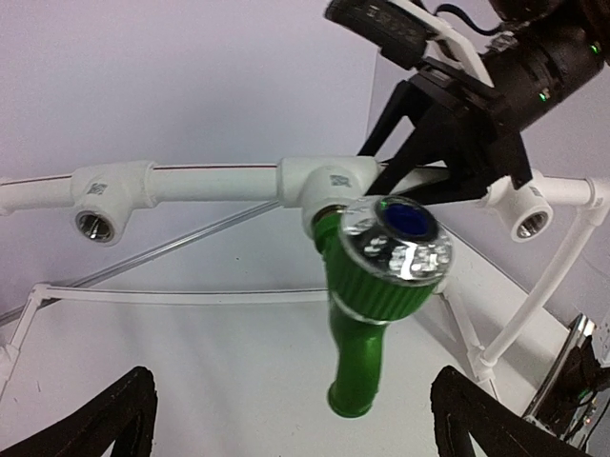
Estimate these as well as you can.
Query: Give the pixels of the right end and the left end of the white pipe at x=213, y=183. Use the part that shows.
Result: x=277, y=183 and x=149, y=183
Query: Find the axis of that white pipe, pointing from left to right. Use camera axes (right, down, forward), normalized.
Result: [0.99, 0.01, 0.13]
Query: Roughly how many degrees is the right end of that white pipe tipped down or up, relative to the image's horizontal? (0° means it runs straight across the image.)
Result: 0 deg
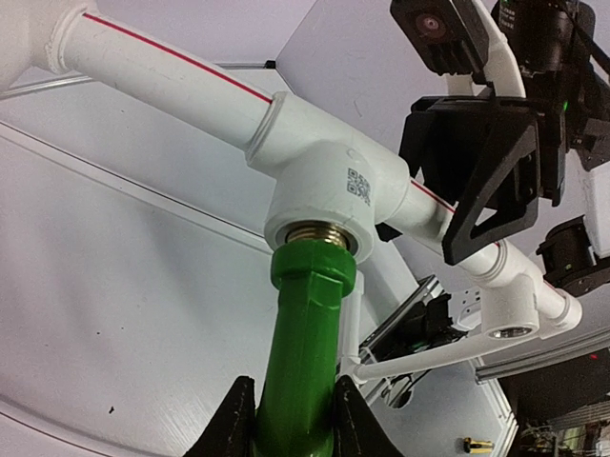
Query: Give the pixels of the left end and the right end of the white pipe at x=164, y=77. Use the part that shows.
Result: x=66, y=33 and x=259, y=126
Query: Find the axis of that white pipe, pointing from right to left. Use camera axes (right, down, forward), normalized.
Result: [-0.83, -0.40, -0.38]
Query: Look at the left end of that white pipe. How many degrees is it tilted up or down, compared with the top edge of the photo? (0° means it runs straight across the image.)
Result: 26 deg up
